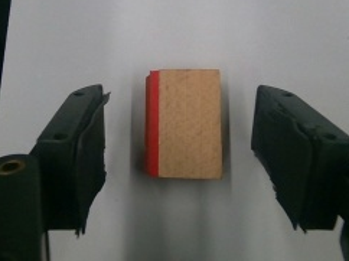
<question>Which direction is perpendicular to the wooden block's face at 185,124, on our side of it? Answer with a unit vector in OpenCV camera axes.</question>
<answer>x=-0.02, y=-0.01, z=-1.00</answer>
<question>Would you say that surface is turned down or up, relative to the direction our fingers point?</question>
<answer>Up</answer>
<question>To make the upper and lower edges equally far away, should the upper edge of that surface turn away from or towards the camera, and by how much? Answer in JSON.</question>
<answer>{"turn": "towards", "degrees": 2}</answer>
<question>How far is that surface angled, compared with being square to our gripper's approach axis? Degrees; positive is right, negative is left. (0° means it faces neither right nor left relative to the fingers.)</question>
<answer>-6</answer>
